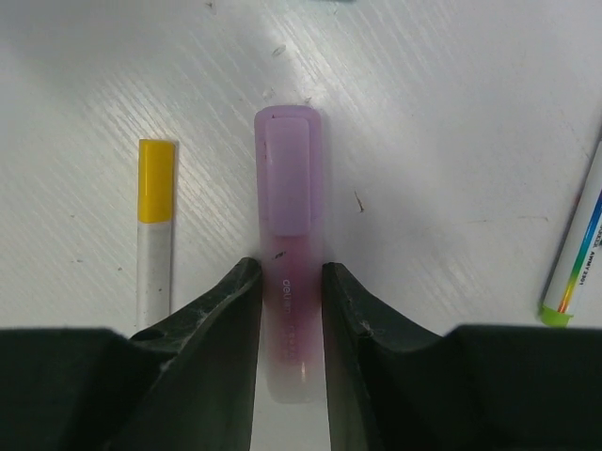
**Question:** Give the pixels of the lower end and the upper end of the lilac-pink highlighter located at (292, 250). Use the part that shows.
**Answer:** (293, 401) and (291, 106)

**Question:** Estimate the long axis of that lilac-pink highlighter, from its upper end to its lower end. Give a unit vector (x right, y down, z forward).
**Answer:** [0.00, 0.97, 0.26]

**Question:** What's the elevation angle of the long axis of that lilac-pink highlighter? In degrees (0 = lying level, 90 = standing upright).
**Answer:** 1°

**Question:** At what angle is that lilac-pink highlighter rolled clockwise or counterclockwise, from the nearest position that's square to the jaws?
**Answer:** 1° counterclockwise

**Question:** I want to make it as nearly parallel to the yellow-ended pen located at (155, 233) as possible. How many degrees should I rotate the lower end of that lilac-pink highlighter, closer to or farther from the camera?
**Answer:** turn it 3° farther from the camera

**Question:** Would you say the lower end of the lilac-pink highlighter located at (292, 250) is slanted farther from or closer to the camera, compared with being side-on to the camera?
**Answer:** farther from the camera

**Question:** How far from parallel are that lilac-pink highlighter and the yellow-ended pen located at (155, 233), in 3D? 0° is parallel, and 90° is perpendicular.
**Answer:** 9°

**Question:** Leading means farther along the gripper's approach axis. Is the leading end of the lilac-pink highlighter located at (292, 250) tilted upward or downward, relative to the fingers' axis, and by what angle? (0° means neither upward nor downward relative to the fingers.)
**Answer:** 55° upward

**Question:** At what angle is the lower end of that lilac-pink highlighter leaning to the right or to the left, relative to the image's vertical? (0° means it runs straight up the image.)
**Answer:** 0°

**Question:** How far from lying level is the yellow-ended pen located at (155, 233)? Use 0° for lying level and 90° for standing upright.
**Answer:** 4°

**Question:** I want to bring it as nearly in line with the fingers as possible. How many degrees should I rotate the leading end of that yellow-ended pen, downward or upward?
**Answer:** turn it 58° downward

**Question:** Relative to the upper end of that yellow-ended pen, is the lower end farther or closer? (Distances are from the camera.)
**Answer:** farther

